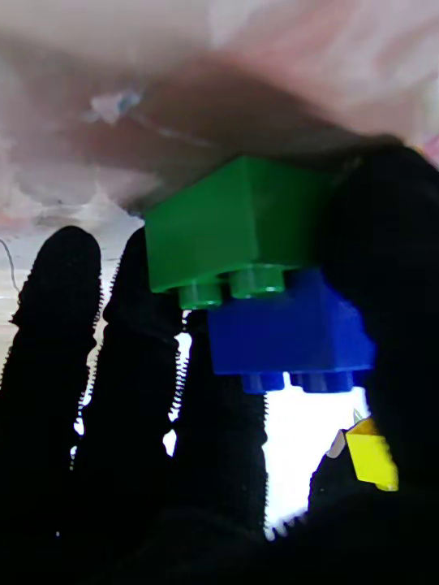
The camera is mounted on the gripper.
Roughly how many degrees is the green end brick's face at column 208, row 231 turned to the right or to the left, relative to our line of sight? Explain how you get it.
Normal (right, down, forward): (-0.69, -0.03, -0.73)
Result: Left by 45 degrees.
